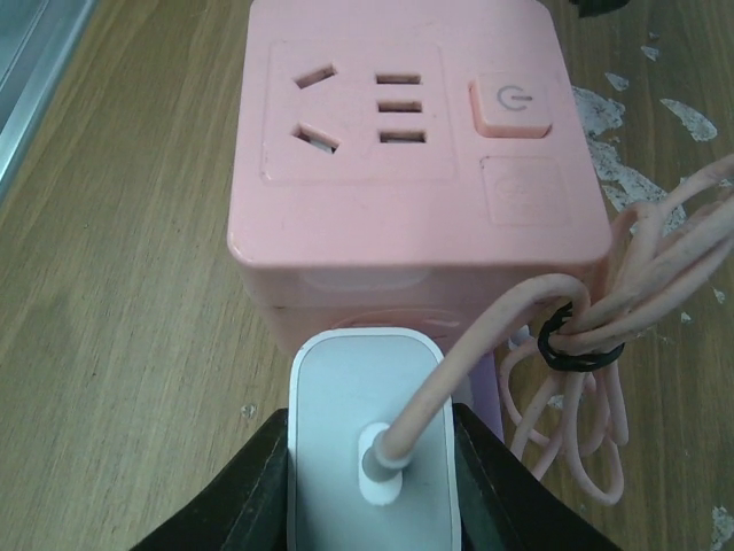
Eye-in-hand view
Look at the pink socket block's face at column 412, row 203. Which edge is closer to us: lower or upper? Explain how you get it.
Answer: Normal (right, down, forward): [0.03, -0.38, -0.92]
Result: Lower
